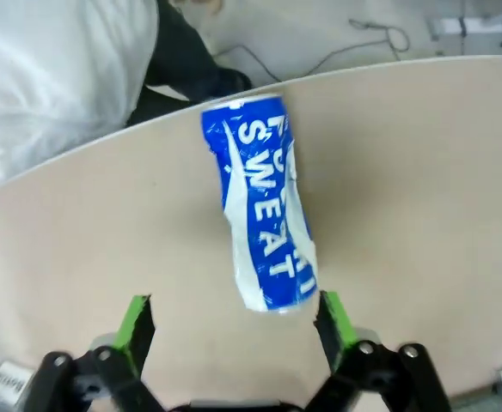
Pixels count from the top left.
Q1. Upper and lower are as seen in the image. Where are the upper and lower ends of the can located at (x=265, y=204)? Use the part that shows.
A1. (x=246, y=97) and (x=281, y=312)

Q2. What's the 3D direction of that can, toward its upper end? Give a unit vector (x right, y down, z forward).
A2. [-0.17, -0.97, -0.16]

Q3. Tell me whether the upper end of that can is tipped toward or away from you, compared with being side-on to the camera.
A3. Toward me.

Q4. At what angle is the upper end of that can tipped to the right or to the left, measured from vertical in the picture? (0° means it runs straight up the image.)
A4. 9° to the left.

